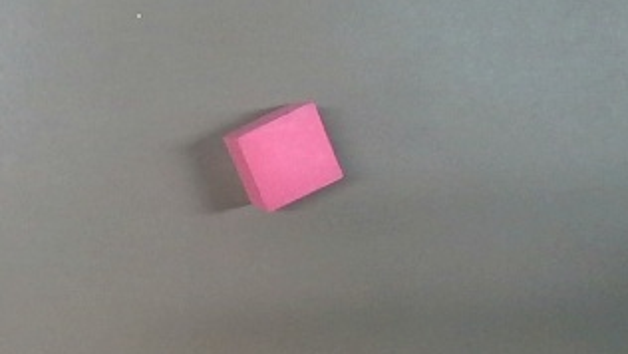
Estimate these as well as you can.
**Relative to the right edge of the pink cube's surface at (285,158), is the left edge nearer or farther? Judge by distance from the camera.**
nearer

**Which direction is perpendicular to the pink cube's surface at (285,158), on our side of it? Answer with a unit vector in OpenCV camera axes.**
(0.24, 0.07, -0.97)

